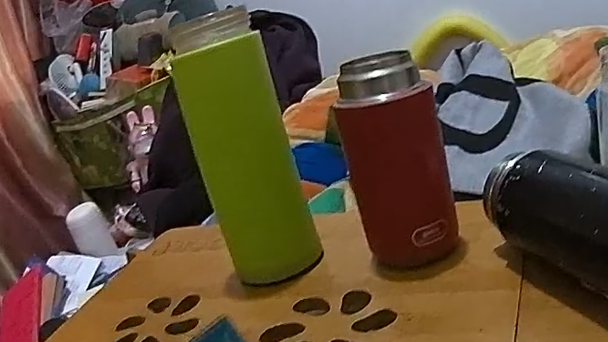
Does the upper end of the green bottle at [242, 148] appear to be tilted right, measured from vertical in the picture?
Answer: no
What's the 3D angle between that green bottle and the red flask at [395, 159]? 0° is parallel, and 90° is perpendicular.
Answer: 5°
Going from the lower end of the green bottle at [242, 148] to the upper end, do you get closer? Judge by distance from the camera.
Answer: yes
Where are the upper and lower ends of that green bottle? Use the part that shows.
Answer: [203, 17] and [288, 278]
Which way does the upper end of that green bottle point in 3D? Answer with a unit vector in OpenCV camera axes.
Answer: x=-0.29, y=-0.92, z=-0.27
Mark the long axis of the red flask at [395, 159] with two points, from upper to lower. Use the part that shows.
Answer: [379, 53] and [413, 266]
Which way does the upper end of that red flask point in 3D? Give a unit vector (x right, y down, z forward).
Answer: x=-0.21, y=-0.95, z=-0.24
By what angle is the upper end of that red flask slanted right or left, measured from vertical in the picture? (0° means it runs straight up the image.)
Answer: left by 9°
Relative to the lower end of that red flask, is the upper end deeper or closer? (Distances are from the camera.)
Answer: closer
